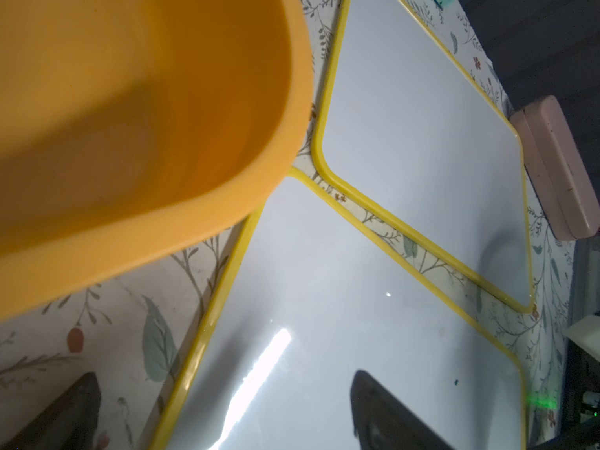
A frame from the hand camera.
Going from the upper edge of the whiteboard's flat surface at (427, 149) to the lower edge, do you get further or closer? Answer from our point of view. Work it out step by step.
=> Normal (right, down, forward): (0.66, -0.20, -0.72)
Result: closer
